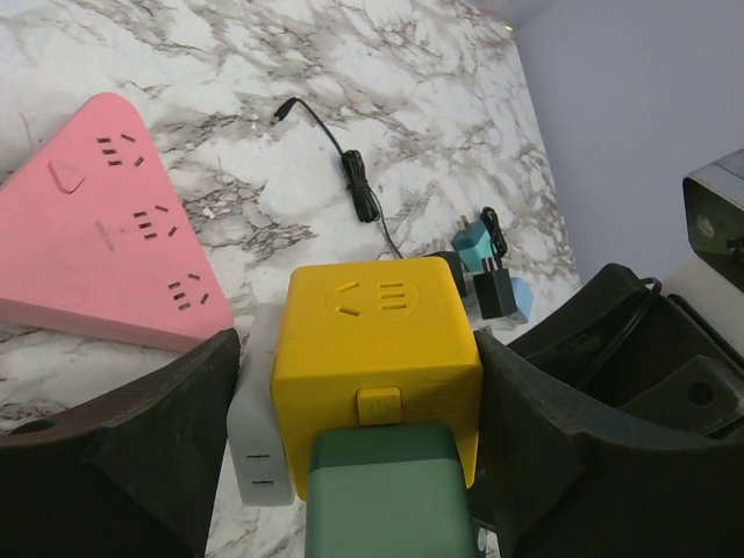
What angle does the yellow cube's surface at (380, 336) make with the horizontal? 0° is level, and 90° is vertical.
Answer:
56°.
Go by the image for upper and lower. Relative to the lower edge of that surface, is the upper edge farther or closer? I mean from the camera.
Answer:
Farther.
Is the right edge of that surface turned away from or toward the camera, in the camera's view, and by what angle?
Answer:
Toward by 1°.
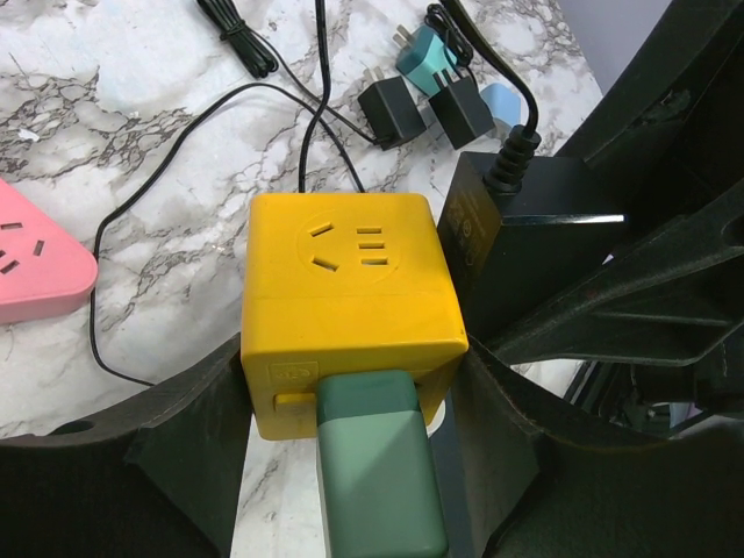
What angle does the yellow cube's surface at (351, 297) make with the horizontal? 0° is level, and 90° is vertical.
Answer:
37°.
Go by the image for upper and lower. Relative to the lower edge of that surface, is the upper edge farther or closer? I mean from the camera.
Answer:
Farther.
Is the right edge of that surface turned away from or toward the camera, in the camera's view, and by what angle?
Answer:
Away by 5°.
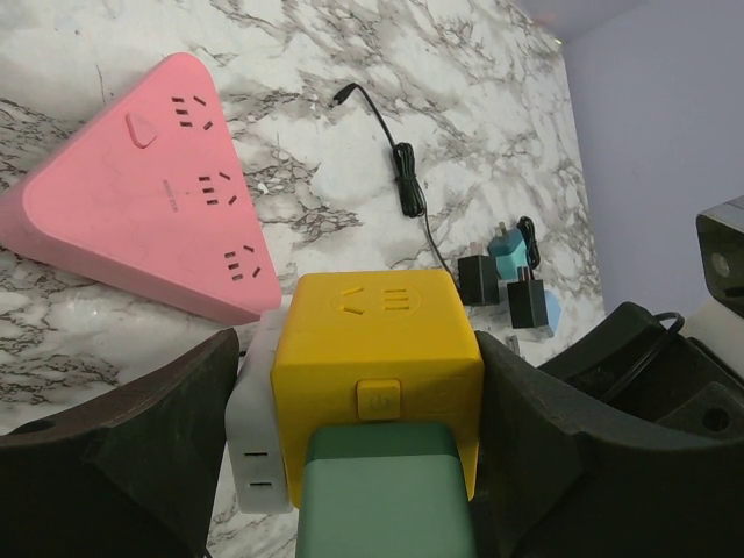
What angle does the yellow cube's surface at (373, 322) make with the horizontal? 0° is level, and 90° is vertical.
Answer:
62°.
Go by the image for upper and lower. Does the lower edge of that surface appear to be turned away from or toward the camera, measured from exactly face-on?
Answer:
Toward.
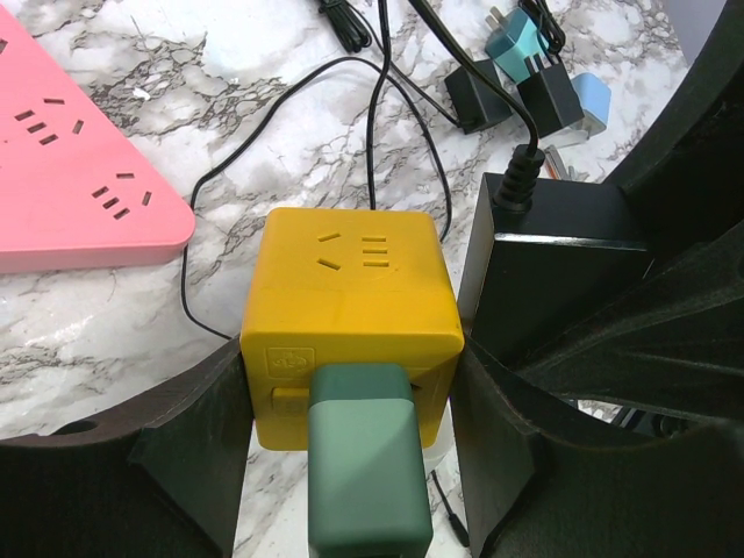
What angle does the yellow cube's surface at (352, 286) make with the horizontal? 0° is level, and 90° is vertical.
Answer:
46°.
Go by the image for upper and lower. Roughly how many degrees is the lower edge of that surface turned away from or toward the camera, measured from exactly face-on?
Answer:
Toward by 47°.
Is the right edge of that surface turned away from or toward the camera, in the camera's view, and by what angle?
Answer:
Away by 3°.
